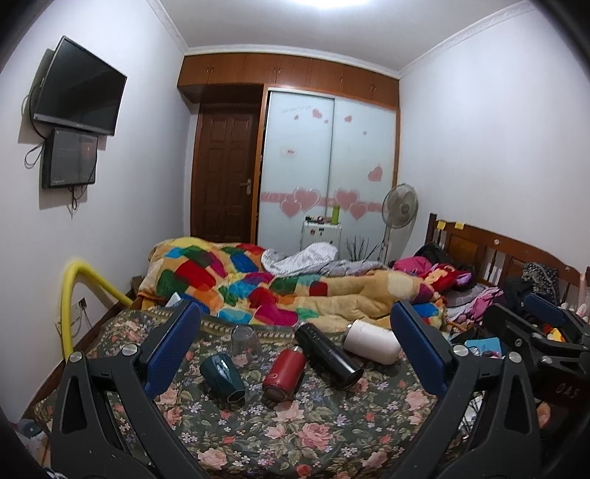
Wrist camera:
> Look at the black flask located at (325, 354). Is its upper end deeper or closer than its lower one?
Deeper
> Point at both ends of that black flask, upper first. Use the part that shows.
(296, 323) and (355, 383)
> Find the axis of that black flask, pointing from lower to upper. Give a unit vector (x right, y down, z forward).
x=-0.49, y=-0.28, z=0.82
